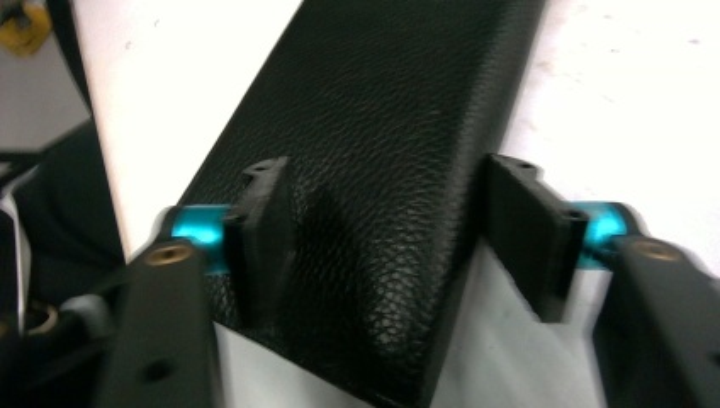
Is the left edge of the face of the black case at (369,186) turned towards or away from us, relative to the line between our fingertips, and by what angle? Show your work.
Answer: Normal (right, down, forward): (-0.29, -0.38, -0.88)
Line between the fingertips: (1.00, 0.01, 0.01)
Result: 17 degrees away
